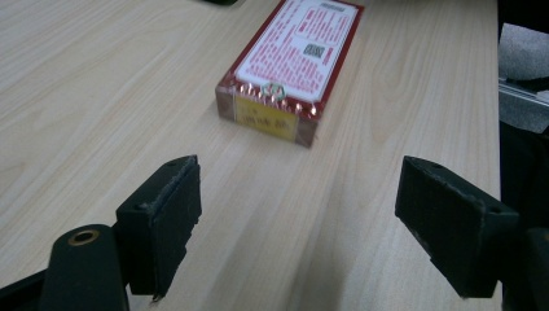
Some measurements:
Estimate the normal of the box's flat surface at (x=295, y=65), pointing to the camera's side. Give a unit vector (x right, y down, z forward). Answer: [0.06, -0.53, -0.85]
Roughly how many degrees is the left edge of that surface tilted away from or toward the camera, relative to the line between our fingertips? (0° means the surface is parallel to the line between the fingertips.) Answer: 3° toward the camera
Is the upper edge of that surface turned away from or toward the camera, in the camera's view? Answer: away from the camera
